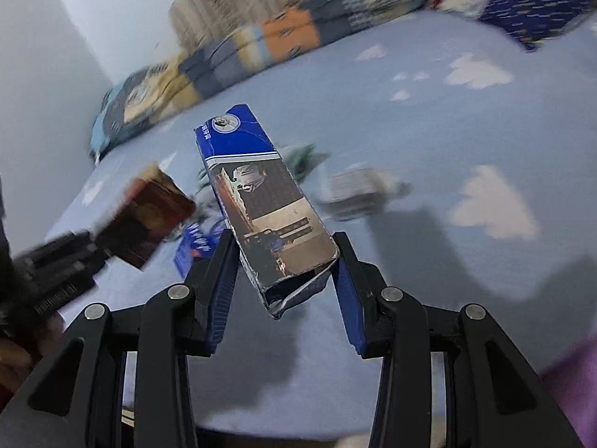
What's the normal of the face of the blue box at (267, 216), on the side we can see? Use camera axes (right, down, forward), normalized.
(0.02, -0.43, -0.90)
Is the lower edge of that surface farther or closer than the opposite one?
Closer
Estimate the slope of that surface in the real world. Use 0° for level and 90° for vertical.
29 deg
